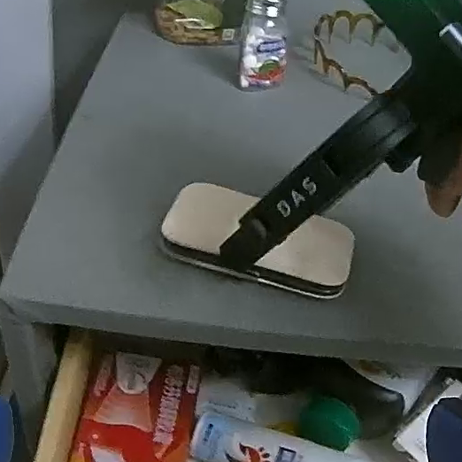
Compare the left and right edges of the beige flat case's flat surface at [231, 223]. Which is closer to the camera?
left
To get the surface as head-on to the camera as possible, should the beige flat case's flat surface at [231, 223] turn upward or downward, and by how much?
turn it down by 48°
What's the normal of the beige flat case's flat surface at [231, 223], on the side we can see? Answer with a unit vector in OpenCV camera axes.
(0.18, -0.72, -0.66)
